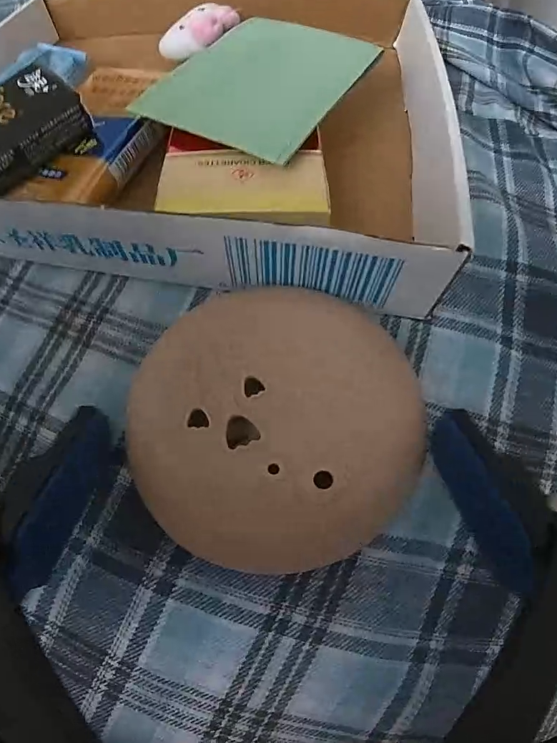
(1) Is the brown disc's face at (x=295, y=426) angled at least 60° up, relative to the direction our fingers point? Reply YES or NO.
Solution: NO
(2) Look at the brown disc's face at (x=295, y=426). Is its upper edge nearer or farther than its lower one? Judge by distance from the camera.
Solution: Farther
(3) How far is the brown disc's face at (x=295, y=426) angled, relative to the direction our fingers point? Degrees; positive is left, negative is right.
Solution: 3
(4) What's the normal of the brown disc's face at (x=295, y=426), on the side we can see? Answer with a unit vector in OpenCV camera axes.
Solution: (-0.02, -0.34, -0.94)
